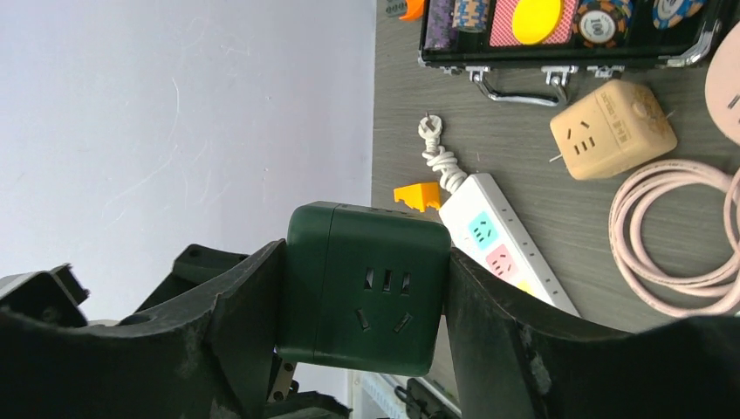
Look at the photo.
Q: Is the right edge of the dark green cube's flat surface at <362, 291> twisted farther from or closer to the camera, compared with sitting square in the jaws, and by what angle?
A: Closer by 2°.
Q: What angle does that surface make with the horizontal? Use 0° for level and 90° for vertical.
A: 58°.
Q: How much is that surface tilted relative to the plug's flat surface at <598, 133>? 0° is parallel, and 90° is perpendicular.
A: 59°.
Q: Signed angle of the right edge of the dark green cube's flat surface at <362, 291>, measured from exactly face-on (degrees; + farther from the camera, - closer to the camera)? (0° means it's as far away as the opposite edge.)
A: -3
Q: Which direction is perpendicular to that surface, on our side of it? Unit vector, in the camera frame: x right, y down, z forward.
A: x=-0.03, y=-0.04, z=-1.00
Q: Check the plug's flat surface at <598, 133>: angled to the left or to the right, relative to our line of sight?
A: Left.
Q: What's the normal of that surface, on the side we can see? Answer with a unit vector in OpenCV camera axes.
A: x=-0.87, y=0.09, z=-0.49
